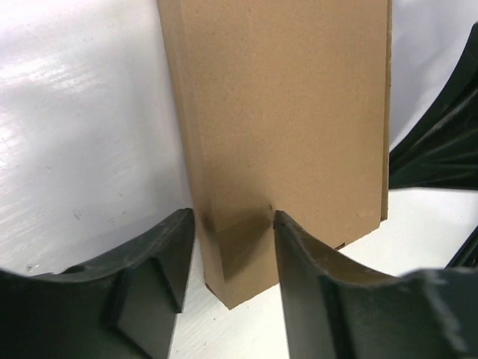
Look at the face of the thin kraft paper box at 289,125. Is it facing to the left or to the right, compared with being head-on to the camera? right
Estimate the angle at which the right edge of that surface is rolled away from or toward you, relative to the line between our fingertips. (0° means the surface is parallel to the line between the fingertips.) away by 31 deg
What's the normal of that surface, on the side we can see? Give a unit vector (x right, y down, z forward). x=0.50, y=0.19, z=-0.84
